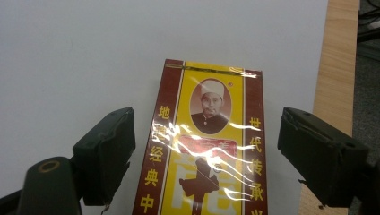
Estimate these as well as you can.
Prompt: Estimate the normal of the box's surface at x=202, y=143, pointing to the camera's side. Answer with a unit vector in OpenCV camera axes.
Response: (0.03, -0.43, -0.90)

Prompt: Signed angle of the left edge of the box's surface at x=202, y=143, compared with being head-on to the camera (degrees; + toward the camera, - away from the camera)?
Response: 6

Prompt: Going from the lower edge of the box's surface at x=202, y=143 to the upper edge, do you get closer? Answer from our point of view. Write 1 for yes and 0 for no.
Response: 0

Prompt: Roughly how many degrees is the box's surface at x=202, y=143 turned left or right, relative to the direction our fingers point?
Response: 2 degrees right

